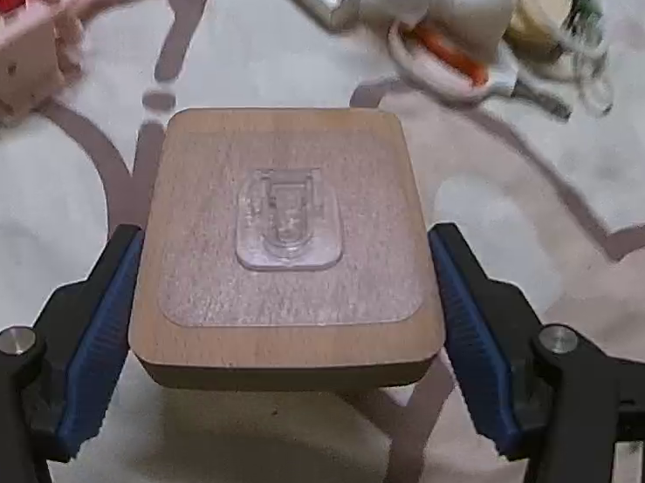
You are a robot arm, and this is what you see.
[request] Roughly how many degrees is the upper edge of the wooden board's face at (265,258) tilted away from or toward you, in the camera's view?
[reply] away by 33°
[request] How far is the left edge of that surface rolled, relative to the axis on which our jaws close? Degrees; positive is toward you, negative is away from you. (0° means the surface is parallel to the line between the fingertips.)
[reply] 0
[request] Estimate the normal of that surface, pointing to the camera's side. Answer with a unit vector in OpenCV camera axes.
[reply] x=0.06, y=-0.58, z=-0.82
